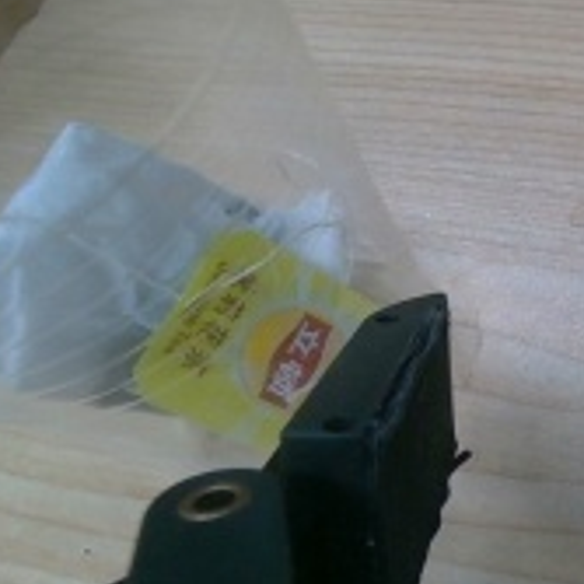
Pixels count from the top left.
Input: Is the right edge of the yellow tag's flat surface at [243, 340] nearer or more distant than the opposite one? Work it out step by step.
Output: Normal (right, down, forward): x=0.28, y=0.02, z=-0.96
Result: more distant
